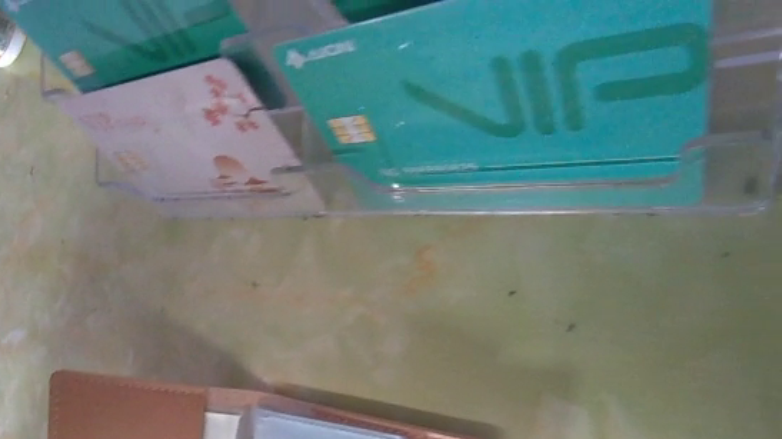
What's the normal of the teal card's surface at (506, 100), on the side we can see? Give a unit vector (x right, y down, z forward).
(-0.35, 0.75, -0.57)

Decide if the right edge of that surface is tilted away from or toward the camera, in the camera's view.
toward the camera

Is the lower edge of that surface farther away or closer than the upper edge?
farther away

